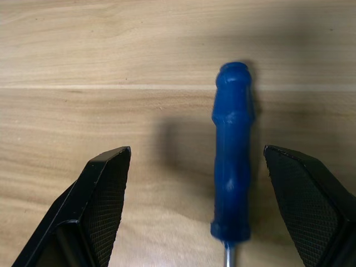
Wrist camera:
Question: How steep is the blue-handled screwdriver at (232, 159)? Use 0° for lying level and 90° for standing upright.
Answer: 4 degrees.

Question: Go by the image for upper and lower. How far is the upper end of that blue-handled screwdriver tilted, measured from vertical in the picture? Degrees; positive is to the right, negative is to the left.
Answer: 1

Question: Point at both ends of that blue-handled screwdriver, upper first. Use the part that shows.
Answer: (233, 62) and (229, 265)

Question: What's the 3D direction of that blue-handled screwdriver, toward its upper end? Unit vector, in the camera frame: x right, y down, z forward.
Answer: (0.07, -0.98, 0.19)

